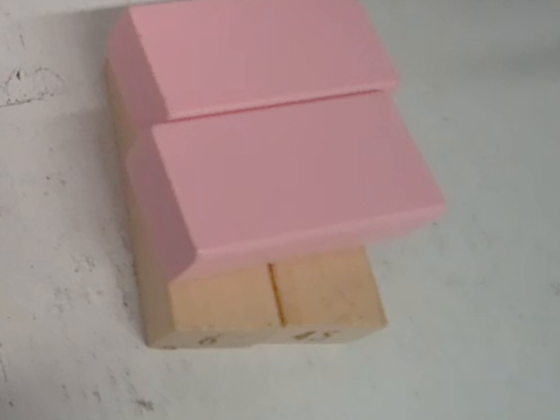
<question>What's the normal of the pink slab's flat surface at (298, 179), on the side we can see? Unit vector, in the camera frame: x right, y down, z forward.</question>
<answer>[0.52, -0.42, -0.74]</answer>
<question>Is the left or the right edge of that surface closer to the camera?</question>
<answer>the left edge</answer>
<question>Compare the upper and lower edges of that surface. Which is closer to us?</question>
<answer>the lower edge</answer>
